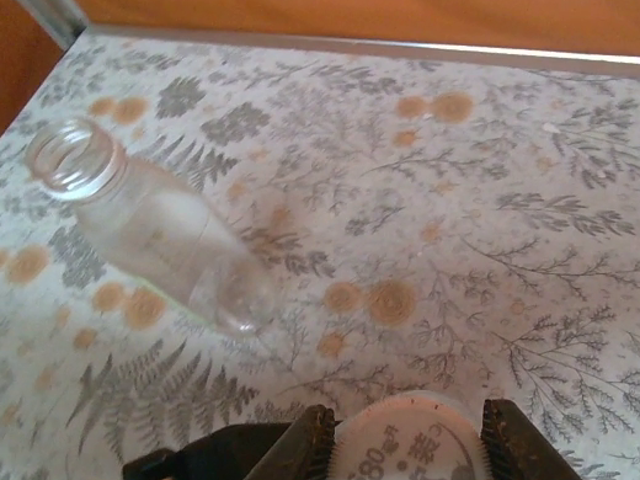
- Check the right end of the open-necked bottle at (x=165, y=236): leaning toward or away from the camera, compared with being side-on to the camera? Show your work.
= Ends: right (x=269, y=323); left (x=39, y=132)
Axis, left to right (right, down, forward): [0.31, 0.49, 0.82]
Result: Away from the camera.
